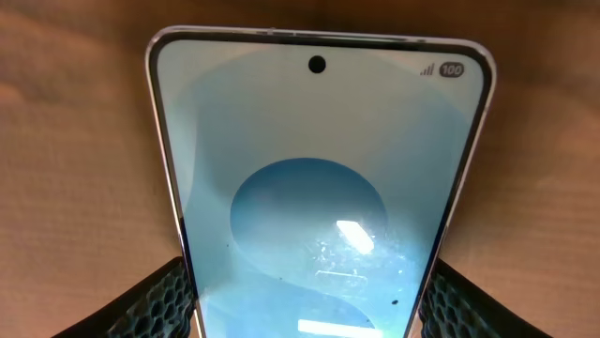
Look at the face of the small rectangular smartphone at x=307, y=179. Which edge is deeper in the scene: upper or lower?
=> the lower edge
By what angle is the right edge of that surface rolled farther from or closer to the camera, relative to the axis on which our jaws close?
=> closer to the camera by 3°
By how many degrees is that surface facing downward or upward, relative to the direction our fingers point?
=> downward by 1°
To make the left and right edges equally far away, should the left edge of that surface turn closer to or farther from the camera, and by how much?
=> turn it closer to the camera by 3°
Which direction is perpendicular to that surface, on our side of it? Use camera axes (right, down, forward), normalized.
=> (-0.07, 0.45, -0.89)
